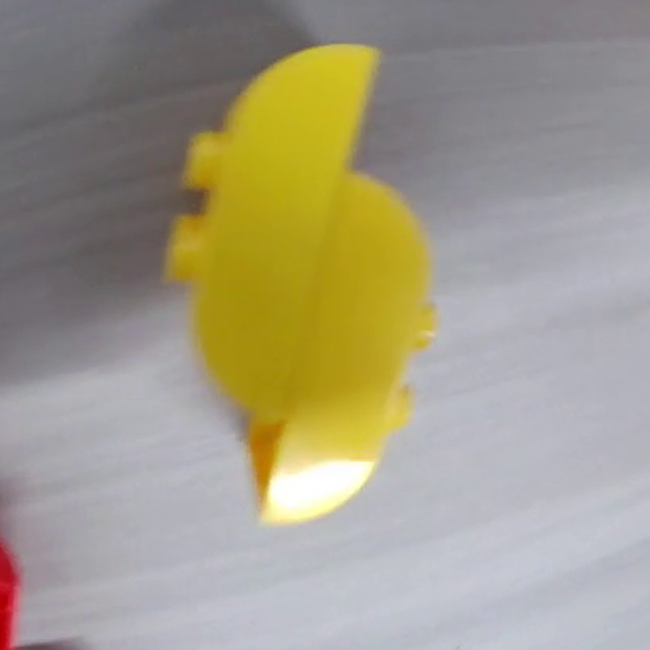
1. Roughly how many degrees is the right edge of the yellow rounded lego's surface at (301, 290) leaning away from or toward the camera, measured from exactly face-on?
11° away from the camera
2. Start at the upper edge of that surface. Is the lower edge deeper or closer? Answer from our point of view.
deeper
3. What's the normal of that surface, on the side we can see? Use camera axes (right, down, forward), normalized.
x=0.22, y=0.27, z=-0.94
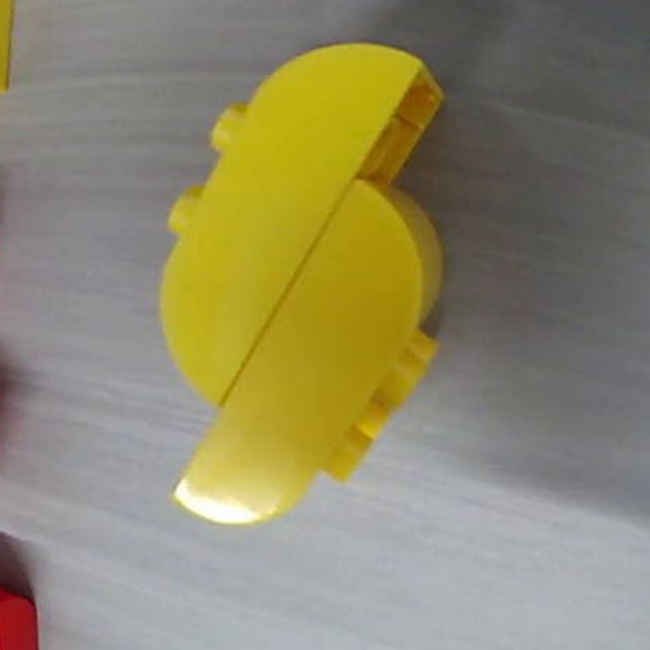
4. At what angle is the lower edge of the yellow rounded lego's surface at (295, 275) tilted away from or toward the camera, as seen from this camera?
6° away from the camera
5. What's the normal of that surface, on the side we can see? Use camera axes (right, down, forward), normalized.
x=-0.27, y=0.17, z=-0.95
